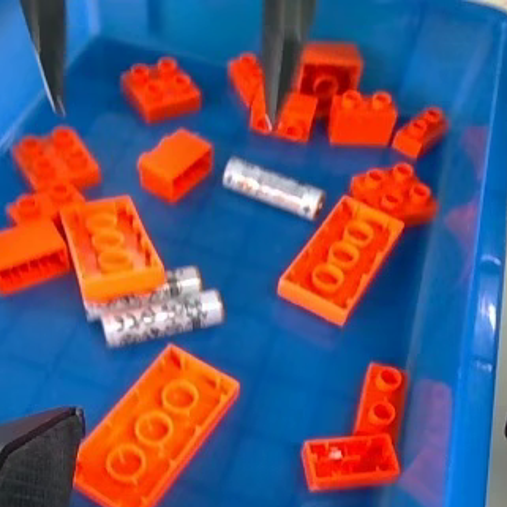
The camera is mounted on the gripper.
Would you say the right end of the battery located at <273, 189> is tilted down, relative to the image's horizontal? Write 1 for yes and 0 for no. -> 1
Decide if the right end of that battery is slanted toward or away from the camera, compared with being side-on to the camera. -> Toward the camera
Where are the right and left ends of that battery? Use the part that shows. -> <322, 208> and <224, 170>
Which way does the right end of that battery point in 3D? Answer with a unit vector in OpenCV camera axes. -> [0.91, 0.36, -0.19]
